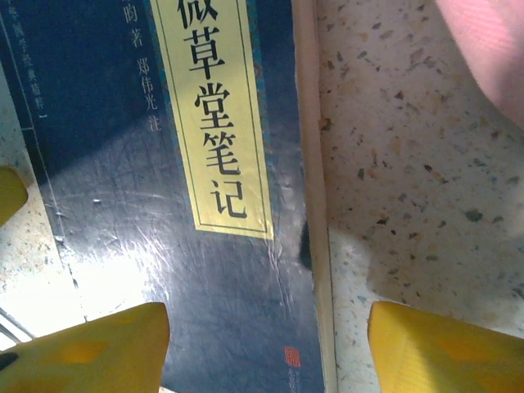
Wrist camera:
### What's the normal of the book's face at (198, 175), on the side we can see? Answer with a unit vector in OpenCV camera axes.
(-0.43, 0.30, -0.85)

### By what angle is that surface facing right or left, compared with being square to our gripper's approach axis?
Left by 25 deg

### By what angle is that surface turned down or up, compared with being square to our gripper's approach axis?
Up by 6 deg

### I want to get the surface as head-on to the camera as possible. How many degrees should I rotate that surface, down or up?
Turn it up by 18 deg

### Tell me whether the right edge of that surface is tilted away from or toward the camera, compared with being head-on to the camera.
Toward

